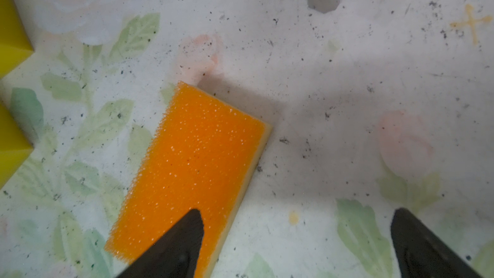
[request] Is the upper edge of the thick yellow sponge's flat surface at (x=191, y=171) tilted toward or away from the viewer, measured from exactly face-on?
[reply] Toward
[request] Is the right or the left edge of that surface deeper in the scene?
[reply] Left
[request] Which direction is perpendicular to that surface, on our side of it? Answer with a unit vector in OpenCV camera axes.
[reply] x=-0.33, y=0.09, z=-0.94
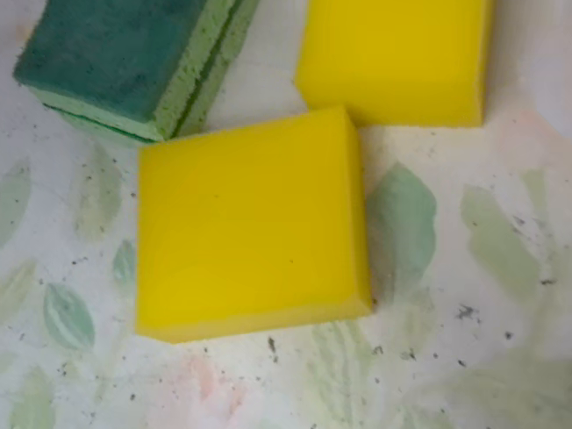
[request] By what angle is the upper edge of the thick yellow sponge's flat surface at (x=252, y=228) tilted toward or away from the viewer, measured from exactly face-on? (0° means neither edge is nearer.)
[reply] 21° away
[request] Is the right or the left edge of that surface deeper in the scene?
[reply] Left
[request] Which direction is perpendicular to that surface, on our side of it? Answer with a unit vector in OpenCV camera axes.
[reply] x=-0.37, y=-0.34, z=-0.86
